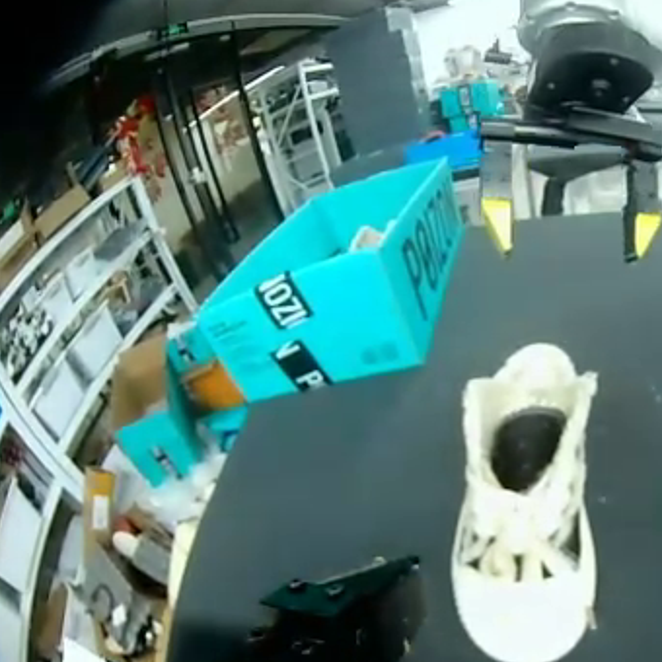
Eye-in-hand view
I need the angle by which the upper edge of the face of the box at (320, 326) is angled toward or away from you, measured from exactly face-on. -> Toward me by 37 deg.
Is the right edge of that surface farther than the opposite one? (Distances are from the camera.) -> No.
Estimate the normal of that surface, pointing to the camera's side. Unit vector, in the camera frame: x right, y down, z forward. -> [-0.27, 0.59, -0.76]
